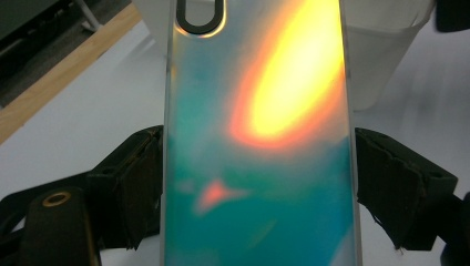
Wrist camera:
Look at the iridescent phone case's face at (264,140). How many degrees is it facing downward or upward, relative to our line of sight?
7° up.

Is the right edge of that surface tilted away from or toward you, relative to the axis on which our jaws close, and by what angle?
1° away.

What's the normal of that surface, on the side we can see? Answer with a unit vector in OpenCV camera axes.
x=0.02, y=-0.15, z=-0.99

